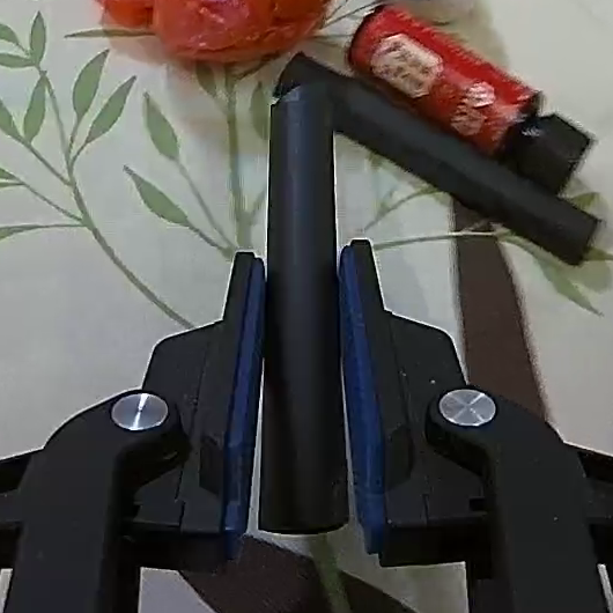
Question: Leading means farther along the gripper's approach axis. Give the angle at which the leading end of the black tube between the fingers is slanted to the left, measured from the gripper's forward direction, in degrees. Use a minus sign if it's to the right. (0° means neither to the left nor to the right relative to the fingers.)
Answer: 1

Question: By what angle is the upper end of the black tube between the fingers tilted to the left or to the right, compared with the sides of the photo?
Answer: to the left by 1°

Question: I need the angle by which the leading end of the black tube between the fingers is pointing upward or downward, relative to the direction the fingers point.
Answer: upward by 36°

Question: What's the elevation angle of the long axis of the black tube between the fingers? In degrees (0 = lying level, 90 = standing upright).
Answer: 6°

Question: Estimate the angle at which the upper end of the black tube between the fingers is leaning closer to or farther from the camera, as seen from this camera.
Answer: farther from the camera by 24°

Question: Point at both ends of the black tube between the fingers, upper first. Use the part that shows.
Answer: (299,87) and (306,532)

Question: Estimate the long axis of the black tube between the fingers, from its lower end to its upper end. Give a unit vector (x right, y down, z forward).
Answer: [-0.02, -0.93, 0.37]

